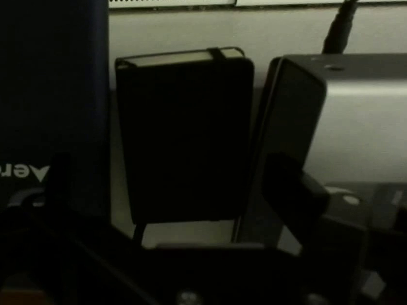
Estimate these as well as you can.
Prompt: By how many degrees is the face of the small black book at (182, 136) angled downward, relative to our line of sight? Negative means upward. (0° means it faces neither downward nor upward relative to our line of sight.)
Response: 32

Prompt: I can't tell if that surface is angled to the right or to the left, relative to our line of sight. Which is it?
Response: Right.

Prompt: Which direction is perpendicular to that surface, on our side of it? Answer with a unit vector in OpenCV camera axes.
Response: [0.19, 0.56, -0.81]

